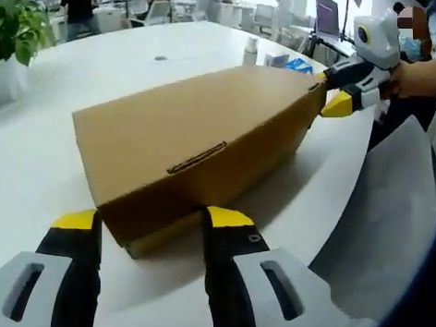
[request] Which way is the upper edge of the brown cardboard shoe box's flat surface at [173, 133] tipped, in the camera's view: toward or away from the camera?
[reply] Away.
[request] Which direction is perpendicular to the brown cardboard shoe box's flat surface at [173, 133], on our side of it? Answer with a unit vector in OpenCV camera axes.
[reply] (0.05, -0.75, -0.66)
